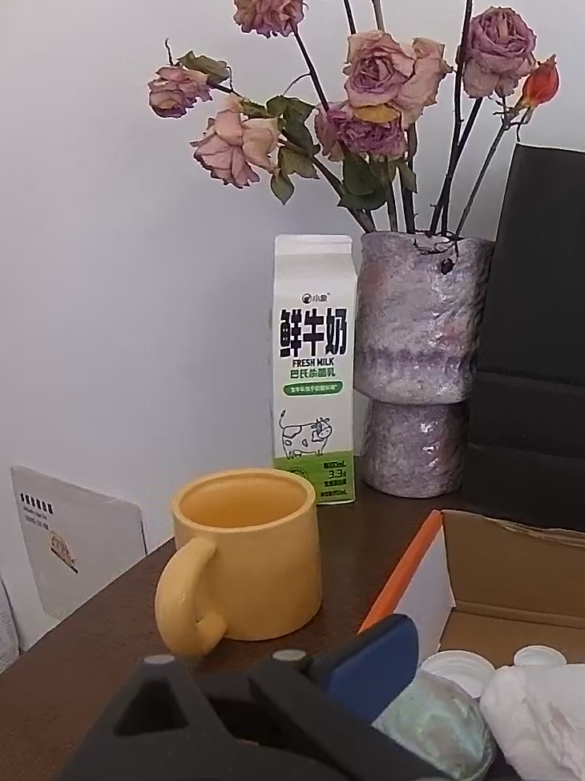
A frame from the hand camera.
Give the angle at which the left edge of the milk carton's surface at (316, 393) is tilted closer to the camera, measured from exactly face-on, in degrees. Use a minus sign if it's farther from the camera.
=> 7
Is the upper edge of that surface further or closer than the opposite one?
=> Closer.
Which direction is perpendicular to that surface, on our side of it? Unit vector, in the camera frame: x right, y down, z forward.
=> x=0.08, y=0.22, z=-0.97
